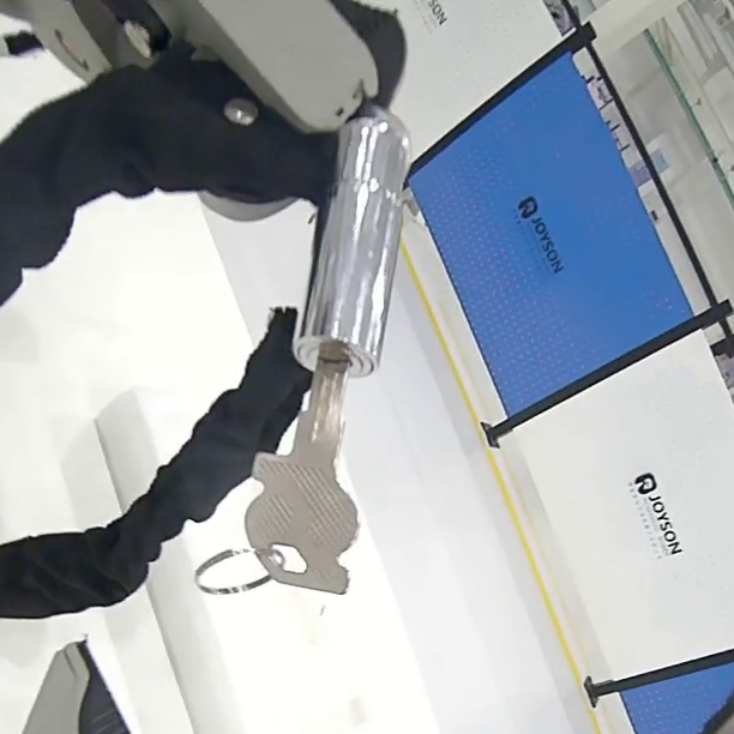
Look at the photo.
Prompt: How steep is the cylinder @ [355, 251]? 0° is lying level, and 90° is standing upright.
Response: 27°.

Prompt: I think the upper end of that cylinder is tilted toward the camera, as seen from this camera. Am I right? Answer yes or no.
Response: No.

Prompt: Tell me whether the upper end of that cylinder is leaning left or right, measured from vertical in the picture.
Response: Right.

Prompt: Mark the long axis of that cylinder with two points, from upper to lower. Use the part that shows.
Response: [377, 108] and [336, 374]

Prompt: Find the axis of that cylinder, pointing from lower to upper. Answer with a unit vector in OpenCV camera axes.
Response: [0.16, -0.93, 0.33]

